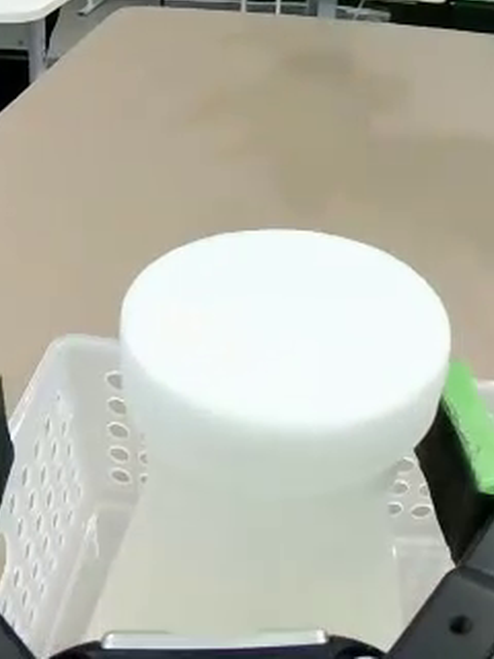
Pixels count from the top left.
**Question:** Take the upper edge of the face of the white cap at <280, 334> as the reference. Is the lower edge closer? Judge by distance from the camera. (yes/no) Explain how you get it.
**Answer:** Normal (right, down, forward): x=0.03, y=-0.78, z=-0.62
Result: yes

